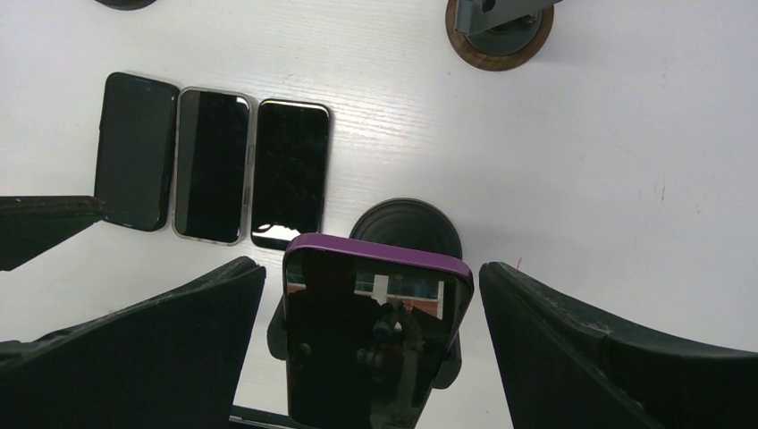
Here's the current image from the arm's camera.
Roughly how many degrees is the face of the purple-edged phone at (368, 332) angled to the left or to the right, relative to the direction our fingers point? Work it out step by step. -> Normal (right, down, forward): x=-0.09, y=0.59, z=-0.80
Fingers: x=0.00, y=-0.77, z=0.64
Result: to the left by 6°
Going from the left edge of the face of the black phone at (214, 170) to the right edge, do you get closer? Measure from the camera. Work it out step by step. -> Normal (right, down, forward): x=-0.08, y=0.18, z=-0.98
Result: yep
